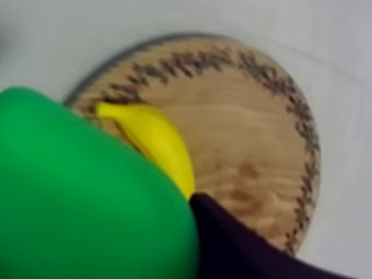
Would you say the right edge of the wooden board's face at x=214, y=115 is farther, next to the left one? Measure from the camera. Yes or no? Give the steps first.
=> Normal (right, down, forward): [0.46, 0.28, -0.84]
Result: Yes
